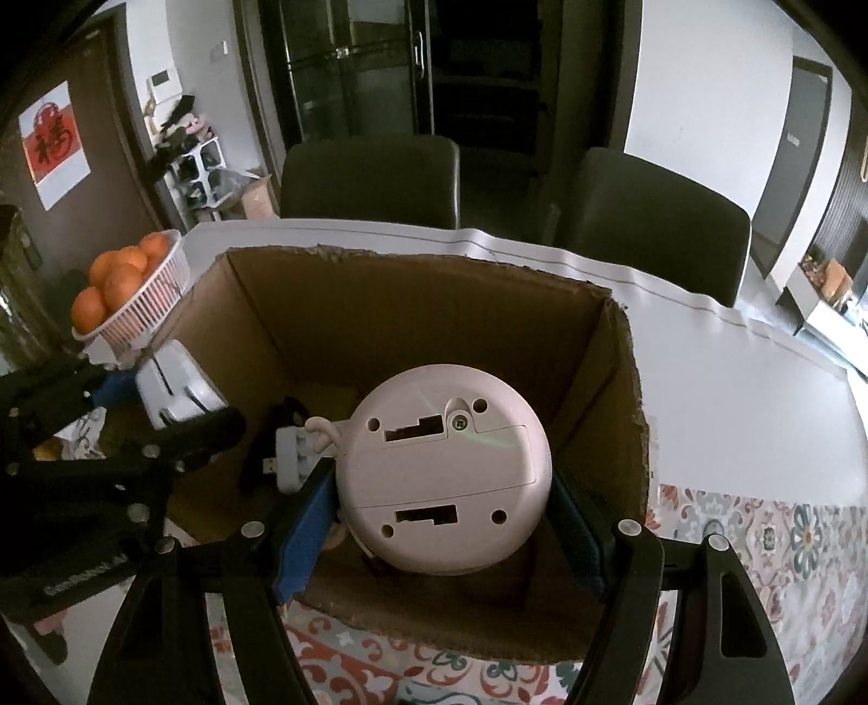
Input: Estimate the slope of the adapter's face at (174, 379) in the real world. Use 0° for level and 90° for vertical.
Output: 15°
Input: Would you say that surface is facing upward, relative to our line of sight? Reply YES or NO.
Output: YES
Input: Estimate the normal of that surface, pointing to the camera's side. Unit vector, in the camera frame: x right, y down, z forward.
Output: x=0.21, y=-0.61, z=-0.76
